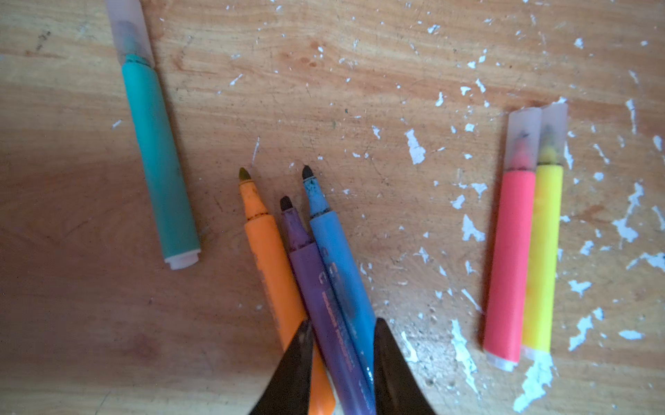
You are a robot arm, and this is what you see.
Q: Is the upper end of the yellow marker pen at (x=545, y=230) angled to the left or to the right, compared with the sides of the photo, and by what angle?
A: To the right by 5 deg
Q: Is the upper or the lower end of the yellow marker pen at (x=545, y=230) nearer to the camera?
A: The lower end
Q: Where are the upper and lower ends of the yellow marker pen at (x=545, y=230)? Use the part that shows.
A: (x=555, y=103) and (x=534, y=360)
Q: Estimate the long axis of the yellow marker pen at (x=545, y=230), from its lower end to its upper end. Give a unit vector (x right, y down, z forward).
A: (0.21, -0.97, 0.11)
